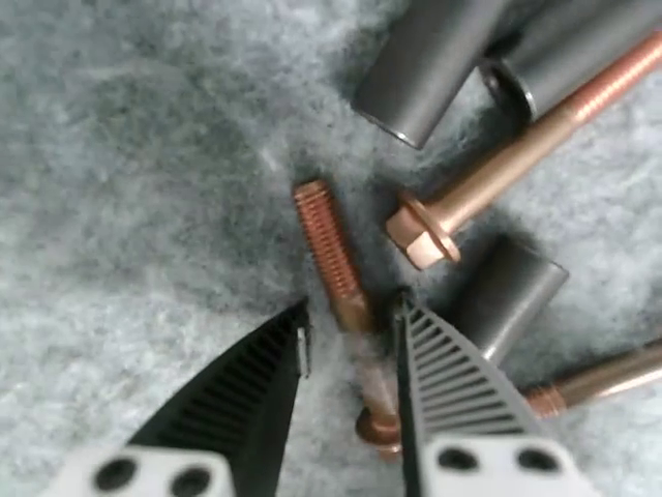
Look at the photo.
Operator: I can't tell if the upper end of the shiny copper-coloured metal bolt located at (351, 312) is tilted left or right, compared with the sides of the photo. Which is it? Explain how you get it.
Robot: Ends: upper (309, 182); lower (397, 454)
Result: left
